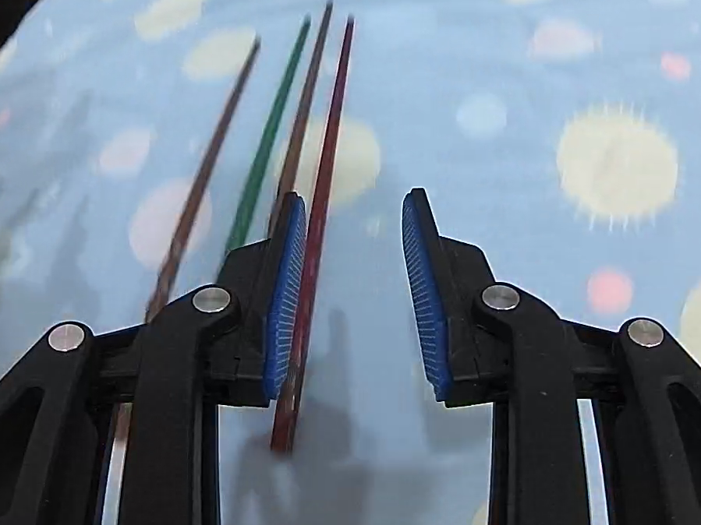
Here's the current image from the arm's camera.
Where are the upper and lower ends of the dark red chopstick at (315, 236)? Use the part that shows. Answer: (350, 17) and (283, 453)
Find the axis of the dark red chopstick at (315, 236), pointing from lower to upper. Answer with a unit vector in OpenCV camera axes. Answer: [0.10, -0.91, 0.39]
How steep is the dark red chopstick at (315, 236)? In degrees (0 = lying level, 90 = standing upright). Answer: 0 degrees
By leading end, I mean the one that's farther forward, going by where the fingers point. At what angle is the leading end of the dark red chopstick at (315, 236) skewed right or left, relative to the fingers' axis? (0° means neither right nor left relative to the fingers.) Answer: Right by 6 degrees
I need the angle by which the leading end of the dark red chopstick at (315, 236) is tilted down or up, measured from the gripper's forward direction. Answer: Up by 31 degrees
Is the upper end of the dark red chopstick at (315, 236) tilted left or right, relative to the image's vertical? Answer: Right
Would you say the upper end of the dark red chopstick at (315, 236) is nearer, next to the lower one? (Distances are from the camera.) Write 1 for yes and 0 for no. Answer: 0
